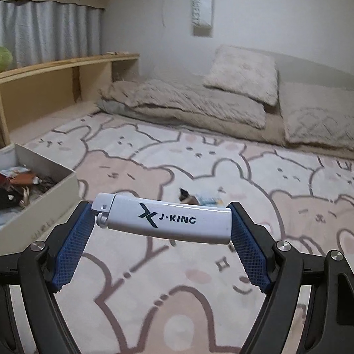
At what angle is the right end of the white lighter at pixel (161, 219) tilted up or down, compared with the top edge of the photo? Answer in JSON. {"direction": "down", "degrees": 8}
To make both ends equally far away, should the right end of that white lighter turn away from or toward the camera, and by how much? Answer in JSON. {"turn": "away", "degrees": 3}
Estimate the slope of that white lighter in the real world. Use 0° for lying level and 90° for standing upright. 3 degrees.
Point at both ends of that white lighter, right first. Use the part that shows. (233, 226) and (91, 207)
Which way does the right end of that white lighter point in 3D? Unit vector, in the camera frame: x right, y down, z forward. (0.99, 0.12, 0.00)
